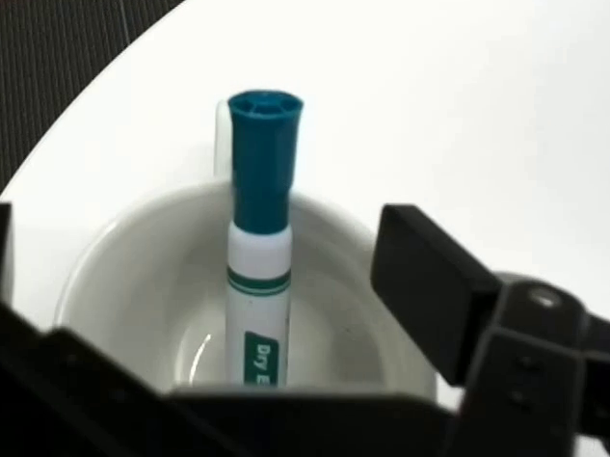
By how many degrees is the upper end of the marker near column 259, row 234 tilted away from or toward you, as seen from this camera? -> toward by 34 degrees
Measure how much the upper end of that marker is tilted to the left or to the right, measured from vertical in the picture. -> right by 2 degrees
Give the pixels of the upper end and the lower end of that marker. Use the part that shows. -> column 265, row 90 and column 253, row 385
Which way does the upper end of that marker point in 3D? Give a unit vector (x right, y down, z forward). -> [0.07, -0.85, -0.52]
